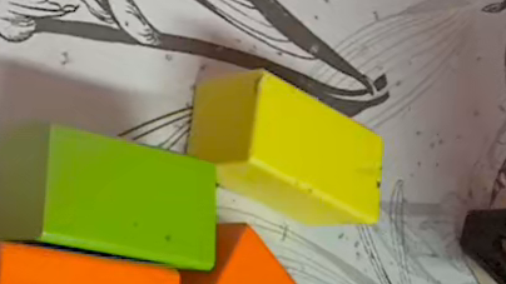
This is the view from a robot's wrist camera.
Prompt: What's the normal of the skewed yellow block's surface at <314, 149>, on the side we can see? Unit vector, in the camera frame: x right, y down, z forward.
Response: (0.71, -0.09, -0.69)

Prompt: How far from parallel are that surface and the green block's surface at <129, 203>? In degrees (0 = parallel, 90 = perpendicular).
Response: 2 degrees

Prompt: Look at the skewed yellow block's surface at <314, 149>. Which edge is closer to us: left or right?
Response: Left

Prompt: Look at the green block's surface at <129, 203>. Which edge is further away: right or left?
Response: Right

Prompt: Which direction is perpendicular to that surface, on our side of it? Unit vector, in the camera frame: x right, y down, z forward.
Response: (0.74, -0.11, -0.67)

